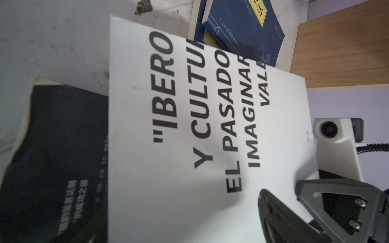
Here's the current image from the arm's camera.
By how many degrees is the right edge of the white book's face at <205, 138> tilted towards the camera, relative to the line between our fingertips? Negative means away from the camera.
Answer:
-29
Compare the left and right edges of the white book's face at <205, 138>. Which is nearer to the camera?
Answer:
The left edge
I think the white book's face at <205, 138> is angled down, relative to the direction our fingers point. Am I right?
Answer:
No
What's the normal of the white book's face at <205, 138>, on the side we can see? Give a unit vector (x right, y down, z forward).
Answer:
[0.51, -0.12, -0.85]
